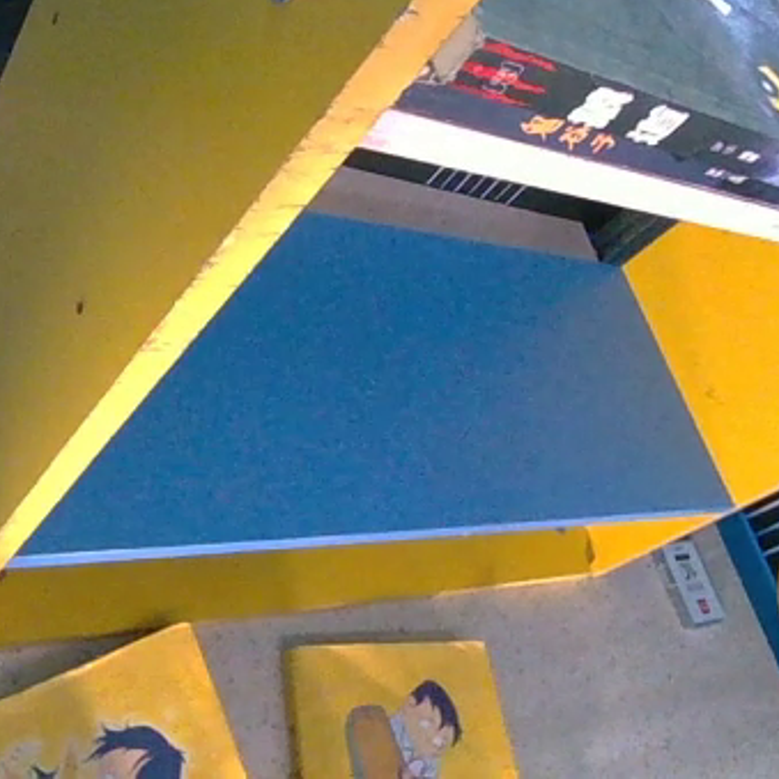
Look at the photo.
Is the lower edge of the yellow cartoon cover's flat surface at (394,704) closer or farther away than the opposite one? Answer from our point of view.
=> Closer
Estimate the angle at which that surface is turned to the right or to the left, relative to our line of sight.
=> To the right by 32 degrees
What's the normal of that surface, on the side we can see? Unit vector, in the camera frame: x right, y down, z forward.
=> (0.50, -0.48, -0.72)
